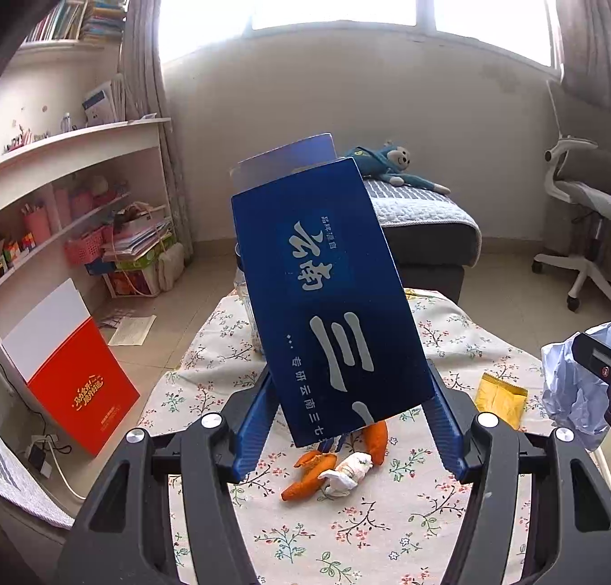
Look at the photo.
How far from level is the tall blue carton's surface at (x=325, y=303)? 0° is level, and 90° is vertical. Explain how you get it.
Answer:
Normal (right, down, forward): (-0.17, -0.14, -0.97)
Up: (-0.10, -0.83, -0.55)
Result: 48°
